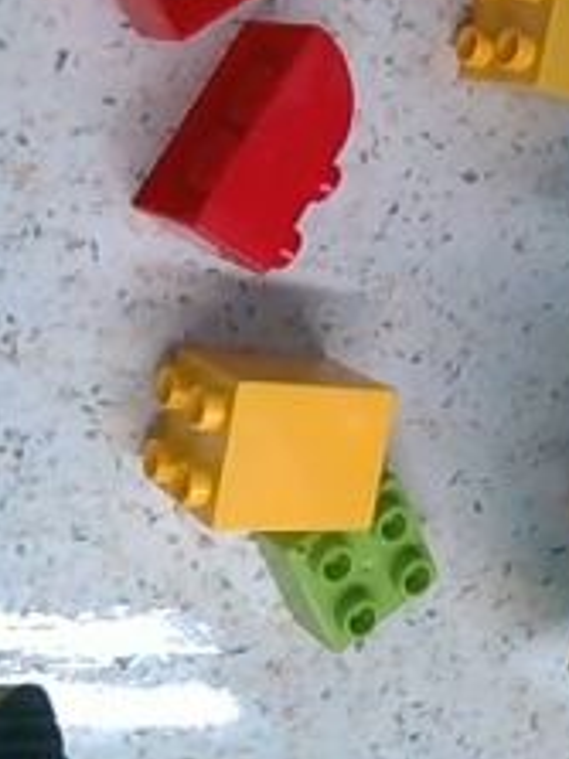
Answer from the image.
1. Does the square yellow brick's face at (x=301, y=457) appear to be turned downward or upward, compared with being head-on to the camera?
downward
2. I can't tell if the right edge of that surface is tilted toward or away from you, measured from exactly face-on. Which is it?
away from me
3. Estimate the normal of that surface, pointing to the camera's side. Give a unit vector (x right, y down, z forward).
[0.45, 0.23, -0.86]
